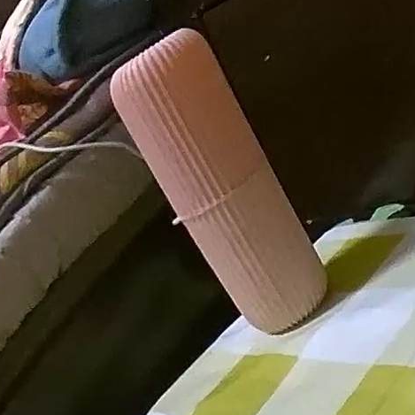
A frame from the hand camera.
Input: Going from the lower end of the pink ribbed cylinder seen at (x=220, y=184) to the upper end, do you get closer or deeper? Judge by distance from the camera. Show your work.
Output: Ends: upper (x=149, y=46); lower (x=300, y=321)
Axis, lower to upper (right, down, forward): (-0.52, -0.83, -0.21)
Result: Closer
